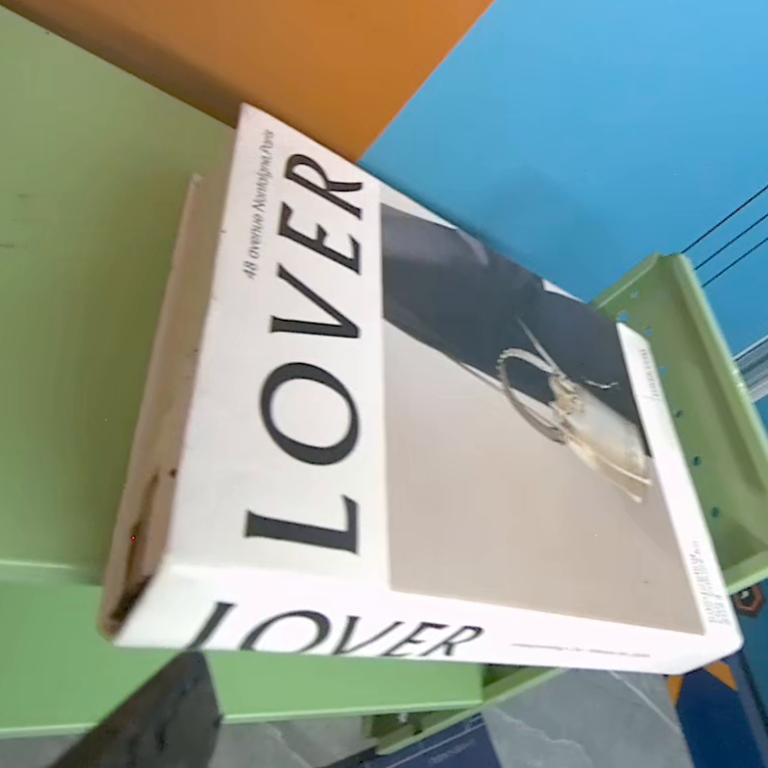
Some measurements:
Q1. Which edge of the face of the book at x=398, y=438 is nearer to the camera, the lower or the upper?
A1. lower

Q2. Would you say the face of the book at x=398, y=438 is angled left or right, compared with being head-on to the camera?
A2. right

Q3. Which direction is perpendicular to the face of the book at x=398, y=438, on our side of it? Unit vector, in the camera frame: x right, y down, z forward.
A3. x=0.57, y=-0.49, z=-0.66

